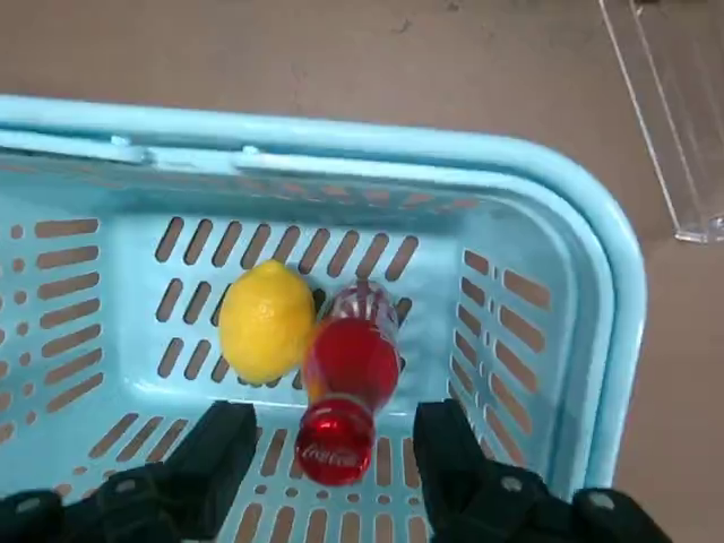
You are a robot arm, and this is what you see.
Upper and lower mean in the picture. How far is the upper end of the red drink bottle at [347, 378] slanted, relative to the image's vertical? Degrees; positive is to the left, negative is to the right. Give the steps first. Ends: upper [365, 280]; lower [328, 484]
Result: -10
